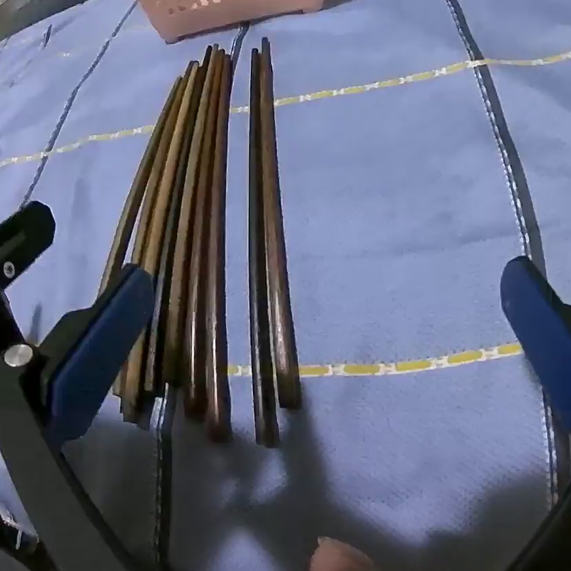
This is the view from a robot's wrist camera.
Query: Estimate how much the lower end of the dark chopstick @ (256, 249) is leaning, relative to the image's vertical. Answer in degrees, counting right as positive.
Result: 2
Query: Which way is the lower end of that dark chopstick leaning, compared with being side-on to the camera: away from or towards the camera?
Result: Towards
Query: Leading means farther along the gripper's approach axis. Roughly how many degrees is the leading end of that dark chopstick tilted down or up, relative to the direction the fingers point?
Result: Up by 35°
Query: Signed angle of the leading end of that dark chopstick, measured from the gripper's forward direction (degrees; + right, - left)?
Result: -7
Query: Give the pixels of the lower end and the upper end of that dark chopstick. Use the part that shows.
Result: (268, 446) and (256, 49)
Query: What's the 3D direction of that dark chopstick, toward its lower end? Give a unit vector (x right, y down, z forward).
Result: [0.06, 0.92, -0.38]
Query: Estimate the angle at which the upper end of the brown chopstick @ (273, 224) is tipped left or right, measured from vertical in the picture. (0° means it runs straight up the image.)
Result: Left by 4°
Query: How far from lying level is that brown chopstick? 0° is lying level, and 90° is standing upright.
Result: 1°
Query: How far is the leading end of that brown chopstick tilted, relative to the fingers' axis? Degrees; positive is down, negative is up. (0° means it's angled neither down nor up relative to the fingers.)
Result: -35
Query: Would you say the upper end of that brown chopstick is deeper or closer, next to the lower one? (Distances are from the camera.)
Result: Deeper
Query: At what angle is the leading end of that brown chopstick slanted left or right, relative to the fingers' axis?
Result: Left by 9°
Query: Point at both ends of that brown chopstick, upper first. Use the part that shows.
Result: (263, 37) and (290, 409)
